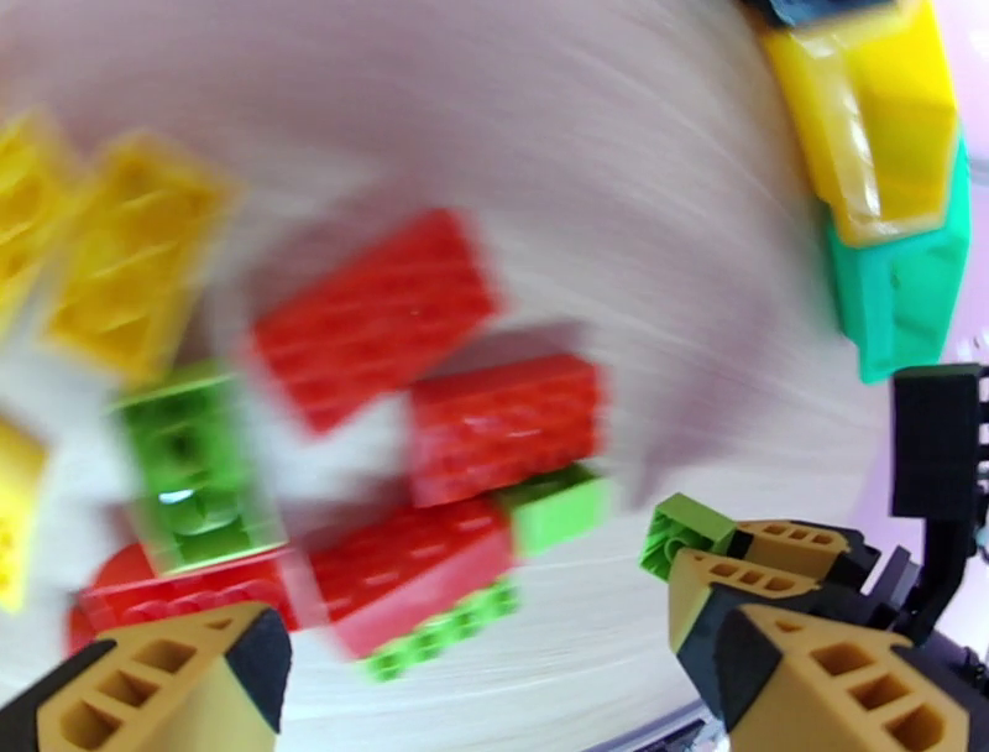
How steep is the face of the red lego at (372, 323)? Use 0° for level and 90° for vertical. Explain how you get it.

Normal (right, down, forward): x=0.48, y=0.28, z=-0.83
Up: x=0.49, y=0.30, z=-0.82
Result: 1°

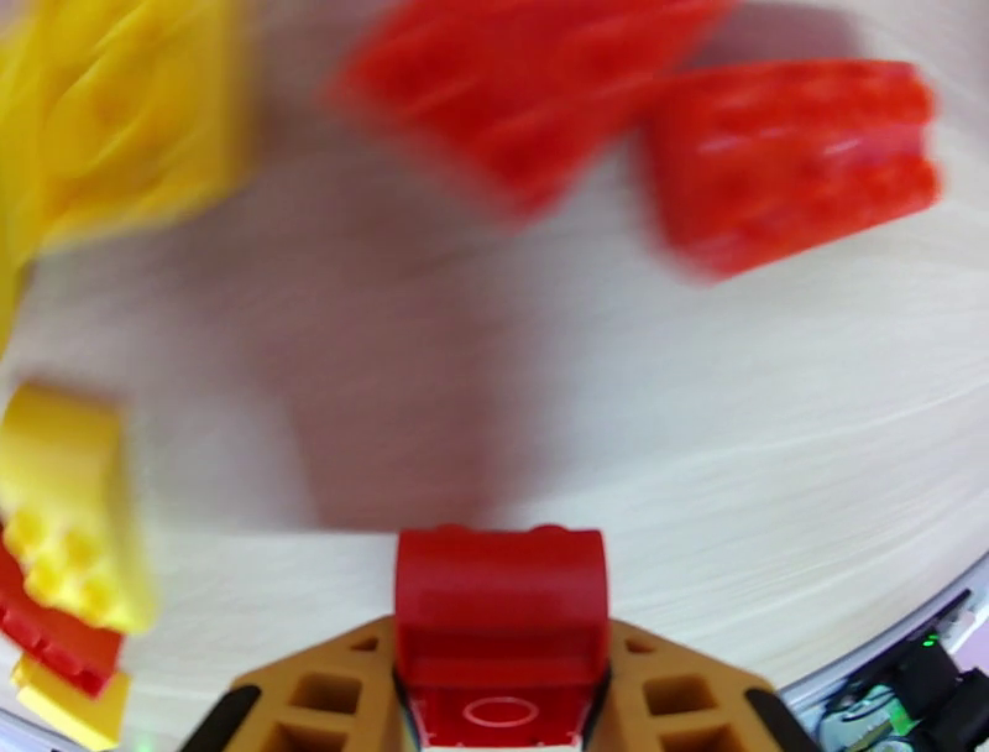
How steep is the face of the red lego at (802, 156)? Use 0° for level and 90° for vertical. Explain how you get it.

Normal (right, down, forward): x=0.13, y=0.41, z=-0.90
Up: x=0.17, y=0.45, z=-0.88
Result: 4°

